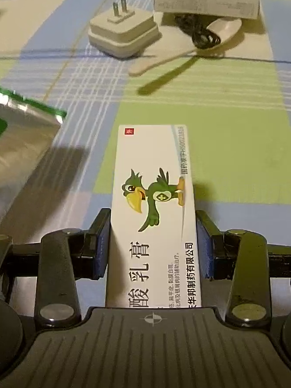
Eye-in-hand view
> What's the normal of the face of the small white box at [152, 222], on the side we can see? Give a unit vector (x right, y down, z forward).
x=-0.03, y=-0.51, z=-0.86
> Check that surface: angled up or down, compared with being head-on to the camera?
Up
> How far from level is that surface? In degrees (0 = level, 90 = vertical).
3°
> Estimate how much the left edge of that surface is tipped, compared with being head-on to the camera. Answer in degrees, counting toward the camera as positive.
-1
